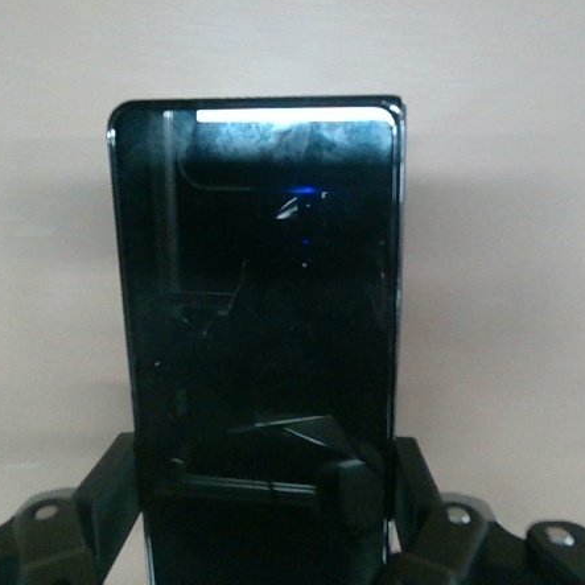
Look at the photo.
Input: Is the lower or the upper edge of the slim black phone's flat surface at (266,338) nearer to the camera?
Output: upper
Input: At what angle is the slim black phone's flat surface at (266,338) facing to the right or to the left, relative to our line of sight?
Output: 8° left
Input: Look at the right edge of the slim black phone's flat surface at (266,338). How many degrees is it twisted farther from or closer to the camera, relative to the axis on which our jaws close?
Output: 4° closer
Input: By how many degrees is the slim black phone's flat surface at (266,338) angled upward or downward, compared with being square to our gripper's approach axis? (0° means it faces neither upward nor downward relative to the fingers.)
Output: 5° down
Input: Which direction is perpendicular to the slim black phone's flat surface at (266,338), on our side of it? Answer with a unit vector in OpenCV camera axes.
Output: (-0.08, 0.25, -0.97)
